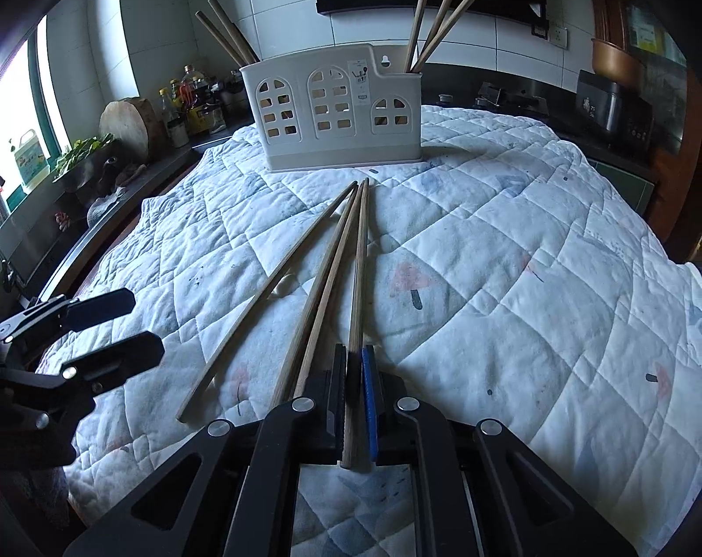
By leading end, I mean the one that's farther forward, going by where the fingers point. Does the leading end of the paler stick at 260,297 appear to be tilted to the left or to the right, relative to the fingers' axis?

To the right.

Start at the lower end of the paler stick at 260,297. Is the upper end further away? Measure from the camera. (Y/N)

Y

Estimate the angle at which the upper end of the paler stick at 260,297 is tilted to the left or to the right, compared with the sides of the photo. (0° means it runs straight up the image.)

To the right by 36 deg.

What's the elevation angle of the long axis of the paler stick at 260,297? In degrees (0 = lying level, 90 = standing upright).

0 deg.

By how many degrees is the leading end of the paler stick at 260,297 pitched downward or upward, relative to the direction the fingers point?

Upward by 38 deg.

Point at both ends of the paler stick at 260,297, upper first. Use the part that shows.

354,180 and 179,420

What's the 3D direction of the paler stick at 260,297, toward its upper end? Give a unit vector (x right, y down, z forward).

[0.40, -0.71, 0.58]

